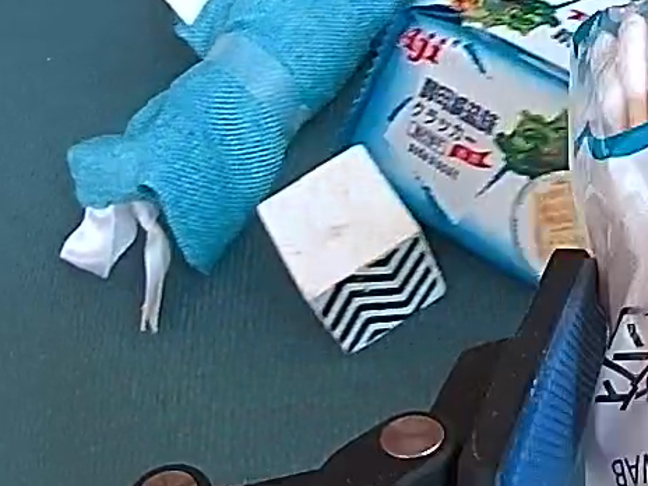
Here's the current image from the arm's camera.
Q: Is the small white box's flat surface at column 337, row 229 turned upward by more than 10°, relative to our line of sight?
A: yes
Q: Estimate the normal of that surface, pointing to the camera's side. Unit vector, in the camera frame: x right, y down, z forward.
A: x=-0.29, y=-0.50, z=-0.81
